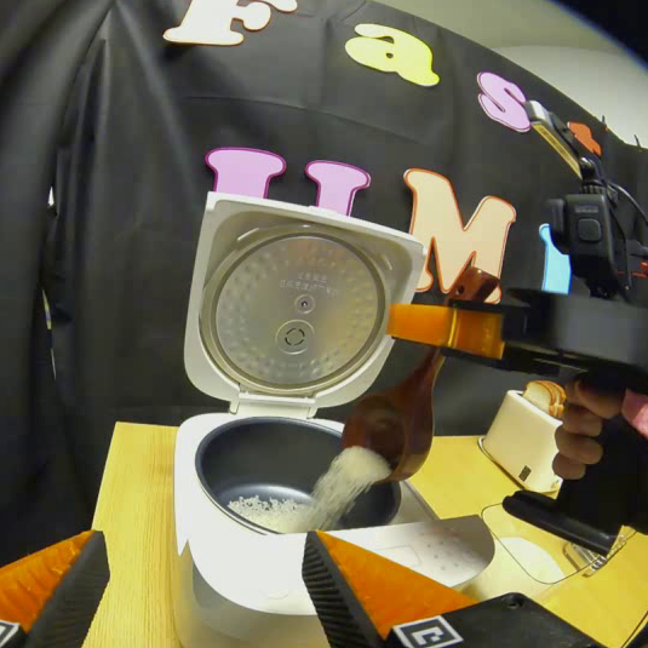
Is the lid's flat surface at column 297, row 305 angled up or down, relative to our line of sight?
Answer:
Down.
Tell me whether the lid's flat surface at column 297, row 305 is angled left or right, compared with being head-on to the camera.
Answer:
Right.
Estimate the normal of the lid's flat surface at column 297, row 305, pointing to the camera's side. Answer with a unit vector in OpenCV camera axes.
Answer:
x=0.31, y=0.41, z=-0.86
